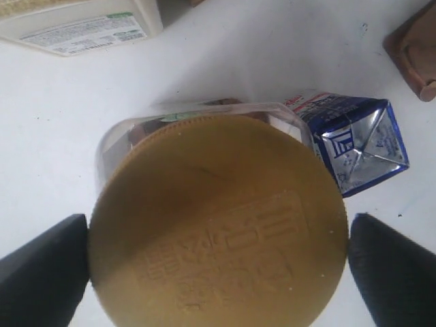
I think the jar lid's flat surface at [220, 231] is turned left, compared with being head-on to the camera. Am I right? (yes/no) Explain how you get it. Normal (right, down, forward): [0.13, 0.21, -0.97]
Result: No.
